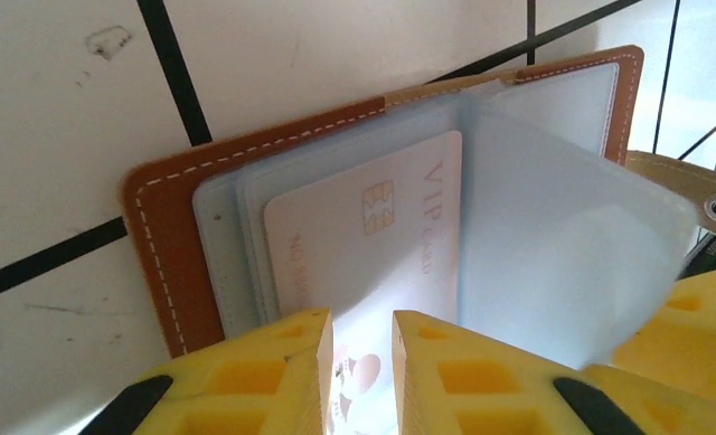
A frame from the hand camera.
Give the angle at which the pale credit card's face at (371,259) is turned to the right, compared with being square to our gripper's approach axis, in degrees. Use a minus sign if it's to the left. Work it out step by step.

Normal (right, down, forward): x=0.54, y=0.39, z=-0.75
Fingers: x=0.00, y=-0.54, z=0.84
Result: 33

